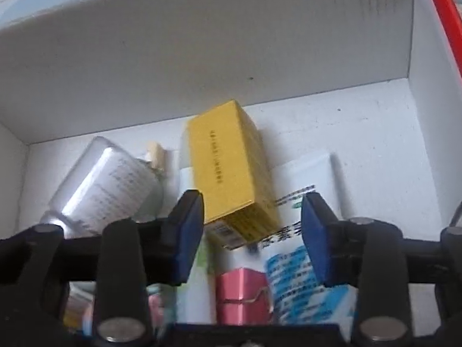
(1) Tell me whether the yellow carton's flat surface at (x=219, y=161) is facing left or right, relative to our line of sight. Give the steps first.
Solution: Normal (right, down, forward): [-0.45, -0.49, -0.74]
Result: Left.
